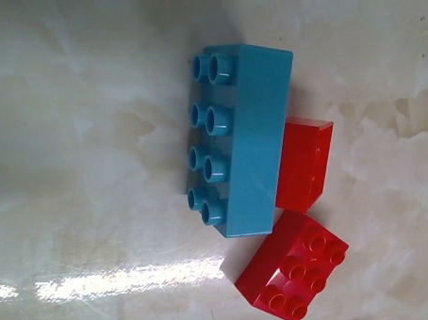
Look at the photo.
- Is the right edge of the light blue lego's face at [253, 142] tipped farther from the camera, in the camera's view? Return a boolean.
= true
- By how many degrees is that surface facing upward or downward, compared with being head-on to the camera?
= downward by 11 degrees
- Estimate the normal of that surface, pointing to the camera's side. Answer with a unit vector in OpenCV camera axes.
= (0.33, 0.21, -0.92)
